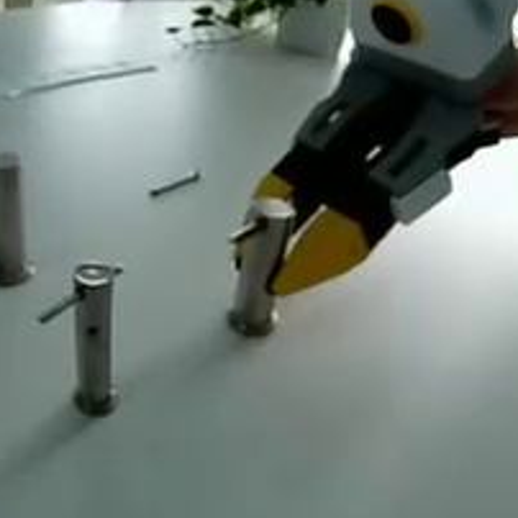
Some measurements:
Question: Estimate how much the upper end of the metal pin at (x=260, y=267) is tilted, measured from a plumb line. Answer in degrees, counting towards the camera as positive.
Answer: 3

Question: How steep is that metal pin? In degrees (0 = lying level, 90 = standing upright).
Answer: 87 degrees

